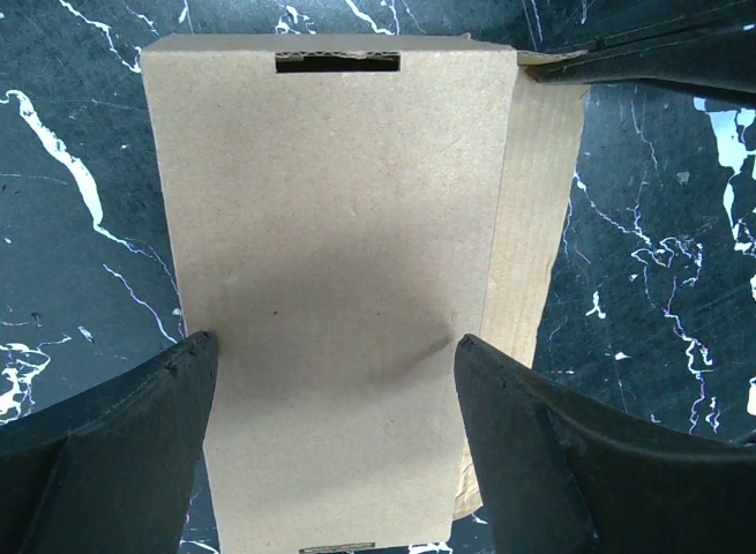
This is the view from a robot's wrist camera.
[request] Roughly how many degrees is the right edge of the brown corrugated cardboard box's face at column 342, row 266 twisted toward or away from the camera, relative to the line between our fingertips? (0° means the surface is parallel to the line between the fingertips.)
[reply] Away from the camera by 4°
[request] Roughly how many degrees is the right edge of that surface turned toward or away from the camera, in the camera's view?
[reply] Away from the camera by 5°
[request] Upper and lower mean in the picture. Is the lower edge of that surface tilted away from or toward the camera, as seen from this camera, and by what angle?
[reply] Away from the camera by 23°
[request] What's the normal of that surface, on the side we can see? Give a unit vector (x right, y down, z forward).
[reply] x=0.14, y=0.41, z=-0.90
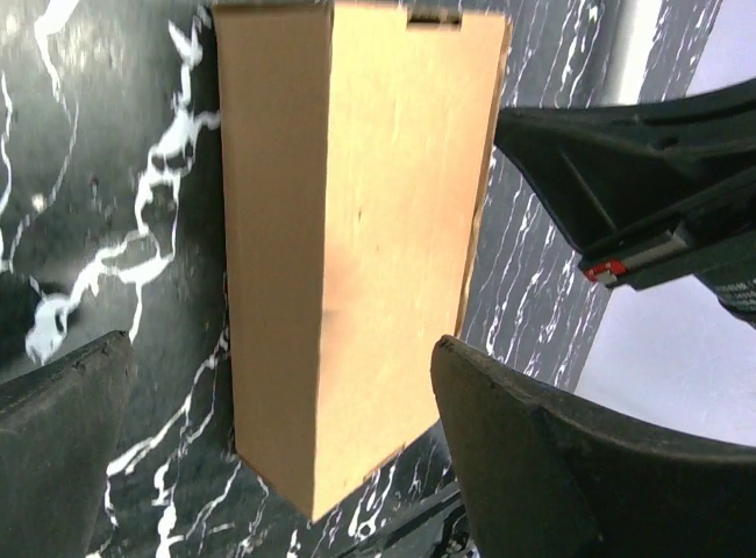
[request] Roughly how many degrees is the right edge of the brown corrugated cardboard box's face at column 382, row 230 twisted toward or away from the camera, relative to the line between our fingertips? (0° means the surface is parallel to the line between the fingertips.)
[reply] Away from the camera by 42°
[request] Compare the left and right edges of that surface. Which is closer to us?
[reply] The left edge
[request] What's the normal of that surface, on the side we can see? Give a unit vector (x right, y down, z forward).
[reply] x=0.78, y=0.31, z=-0.54
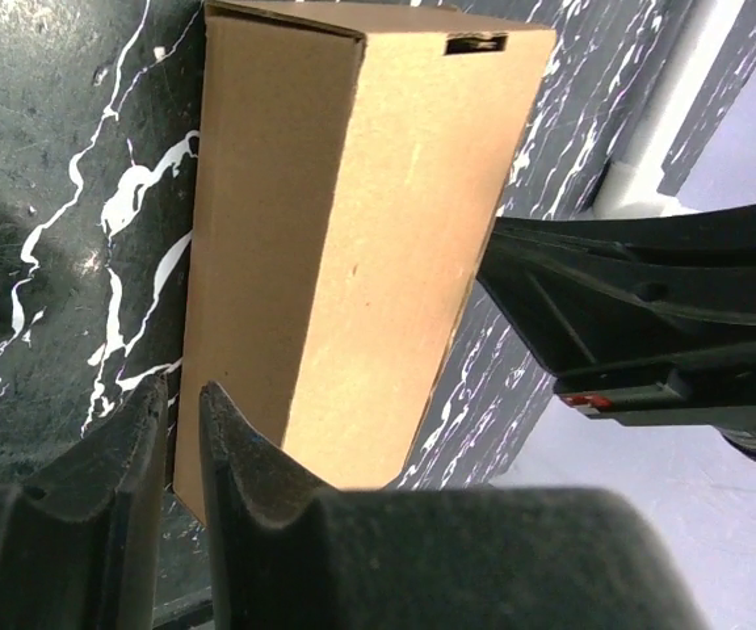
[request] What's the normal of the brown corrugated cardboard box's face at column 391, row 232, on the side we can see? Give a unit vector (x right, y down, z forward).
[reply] x=0.79, y=0.45, z=-0.42
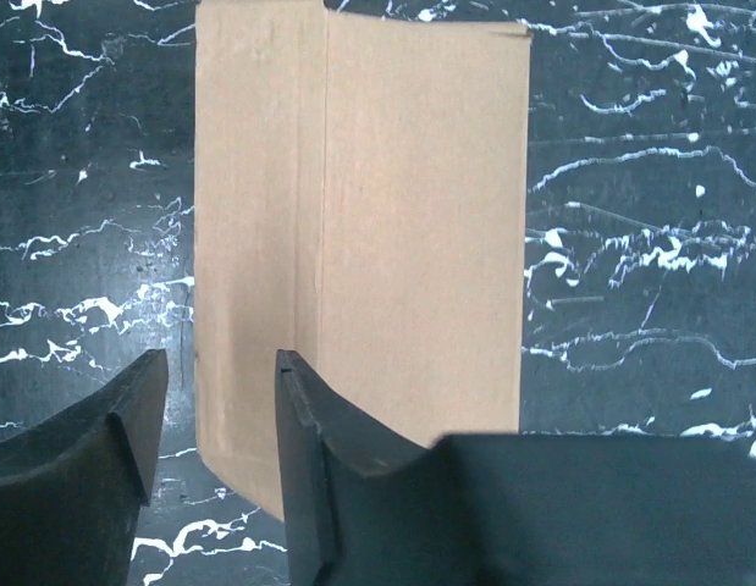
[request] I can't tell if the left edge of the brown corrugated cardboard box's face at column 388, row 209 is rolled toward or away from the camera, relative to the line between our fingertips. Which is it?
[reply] Toward the camera
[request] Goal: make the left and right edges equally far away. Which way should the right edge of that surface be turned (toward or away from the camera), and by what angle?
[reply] Turn it toward the camera by 28°
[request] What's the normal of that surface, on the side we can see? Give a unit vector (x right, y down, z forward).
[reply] x=0.45, y=0.01, z=-0.89
